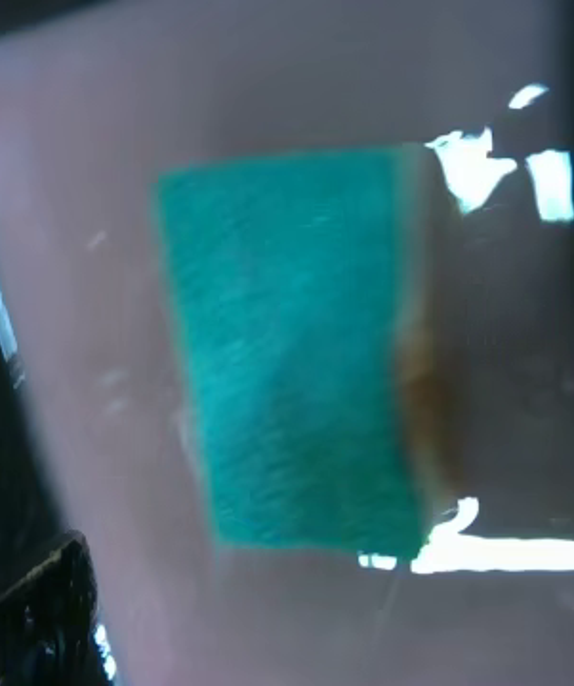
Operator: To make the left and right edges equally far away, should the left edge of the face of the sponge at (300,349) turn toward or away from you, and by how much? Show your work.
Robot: Normal (right, down, forward): x=-0.37, y=0.29, z=-0.88
Result: turn it 22 degrees toward me
